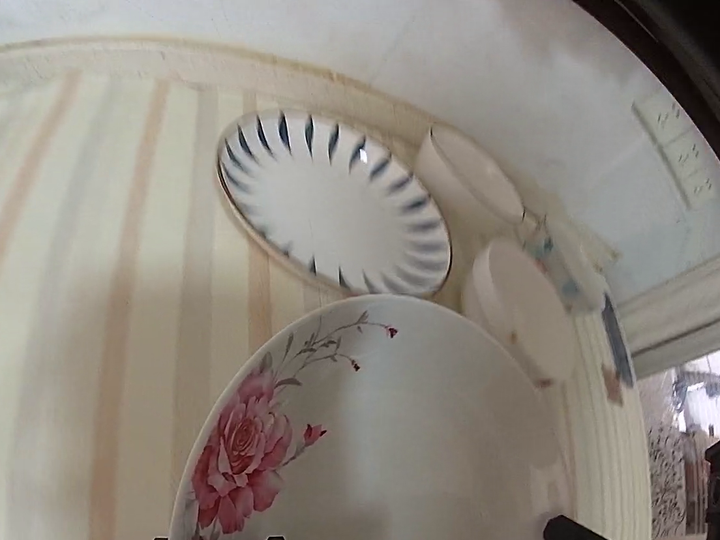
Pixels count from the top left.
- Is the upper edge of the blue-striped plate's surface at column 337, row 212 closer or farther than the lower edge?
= farther
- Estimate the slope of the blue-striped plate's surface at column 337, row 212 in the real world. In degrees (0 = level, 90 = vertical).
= 1°
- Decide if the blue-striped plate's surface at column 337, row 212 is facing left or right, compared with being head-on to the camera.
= right
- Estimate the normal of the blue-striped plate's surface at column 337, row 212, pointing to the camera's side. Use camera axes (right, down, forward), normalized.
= [0.51, -0.53, -0.68]
